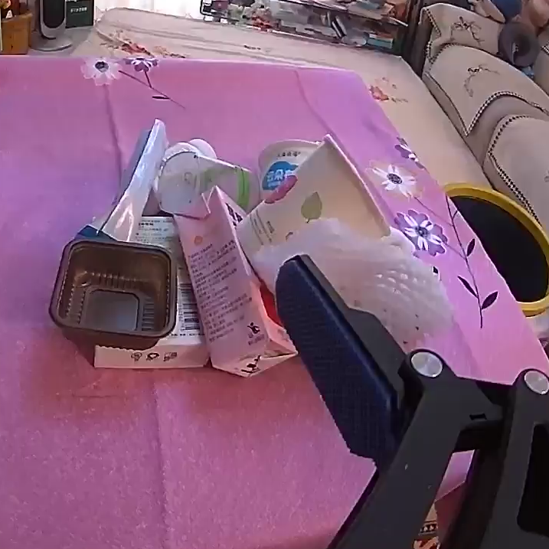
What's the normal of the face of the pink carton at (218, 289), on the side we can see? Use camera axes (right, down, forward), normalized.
[-0.42, -0.33, -0.84]
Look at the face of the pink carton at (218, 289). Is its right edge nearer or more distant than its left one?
Nearer
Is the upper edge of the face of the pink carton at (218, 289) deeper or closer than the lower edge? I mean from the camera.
Deeper
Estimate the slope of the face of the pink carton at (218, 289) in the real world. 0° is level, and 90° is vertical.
46°
